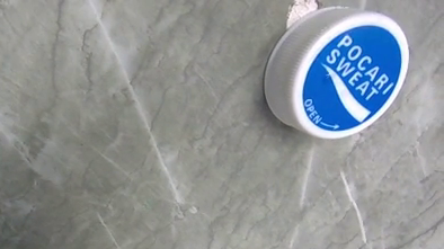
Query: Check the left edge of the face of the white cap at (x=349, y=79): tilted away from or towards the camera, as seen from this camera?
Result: Towards the camera
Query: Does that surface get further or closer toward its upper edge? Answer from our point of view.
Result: Closer
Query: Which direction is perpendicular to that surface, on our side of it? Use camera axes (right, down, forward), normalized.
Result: x=0.32, y=0.24, z=-0.92
